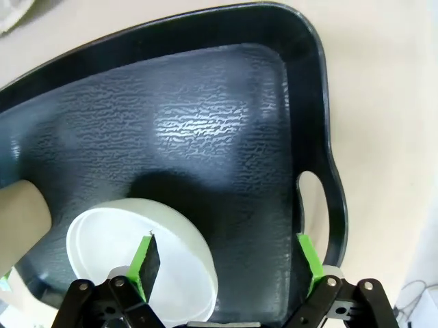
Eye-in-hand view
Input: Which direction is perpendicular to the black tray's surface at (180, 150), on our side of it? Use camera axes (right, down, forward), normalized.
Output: [-0.17, 0.31, -0.93]
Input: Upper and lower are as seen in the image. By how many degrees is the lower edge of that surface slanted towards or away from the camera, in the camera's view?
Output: Away from the camera by 16 deg
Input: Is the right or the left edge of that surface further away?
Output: The left edge
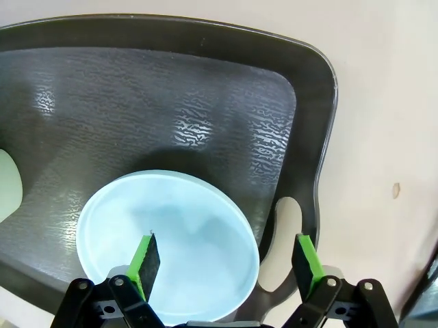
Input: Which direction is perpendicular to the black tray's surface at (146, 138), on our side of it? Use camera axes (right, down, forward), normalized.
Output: [-0.01, 0.25, -0.97]
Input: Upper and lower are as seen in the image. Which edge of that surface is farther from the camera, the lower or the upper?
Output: The lower edge
